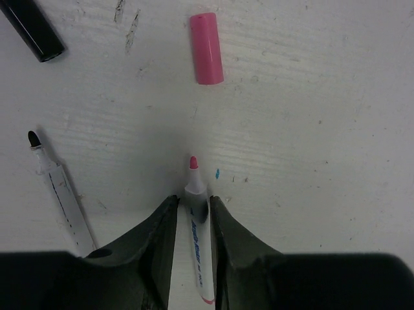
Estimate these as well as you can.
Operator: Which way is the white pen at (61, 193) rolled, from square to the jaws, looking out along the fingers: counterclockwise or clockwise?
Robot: counterclockwise
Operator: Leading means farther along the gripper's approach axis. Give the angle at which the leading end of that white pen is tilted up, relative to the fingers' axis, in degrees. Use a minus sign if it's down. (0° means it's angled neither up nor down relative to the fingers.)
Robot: 68
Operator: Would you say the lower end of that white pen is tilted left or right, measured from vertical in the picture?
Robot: right
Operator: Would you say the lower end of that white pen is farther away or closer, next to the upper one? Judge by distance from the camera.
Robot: farther away
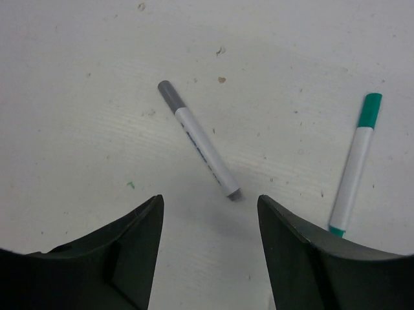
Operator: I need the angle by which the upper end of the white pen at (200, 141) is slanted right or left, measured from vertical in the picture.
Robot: 33 degrees left
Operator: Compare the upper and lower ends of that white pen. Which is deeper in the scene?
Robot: the upper end
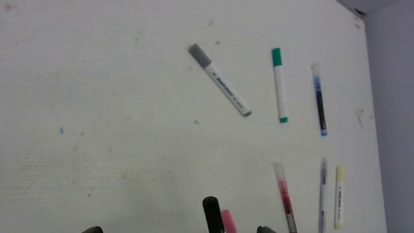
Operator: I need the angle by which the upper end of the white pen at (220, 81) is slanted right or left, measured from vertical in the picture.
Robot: 39 degrees left
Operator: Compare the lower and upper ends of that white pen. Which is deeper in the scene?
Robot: the lower end
